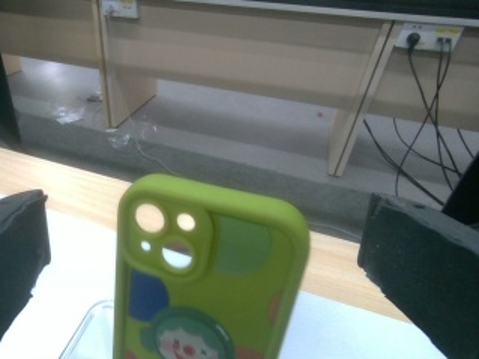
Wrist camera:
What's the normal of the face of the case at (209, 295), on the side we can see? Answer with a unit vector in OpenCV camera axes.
[-0.12, 0.35, -0.93]

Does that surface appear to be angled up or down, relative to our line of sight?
Down

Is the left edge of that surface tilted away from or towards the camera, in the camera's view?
Away from the camera

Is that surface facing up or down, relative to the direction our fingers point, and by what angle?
4° down

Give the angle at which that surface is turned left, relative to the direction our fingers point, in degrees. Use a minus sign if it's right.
18

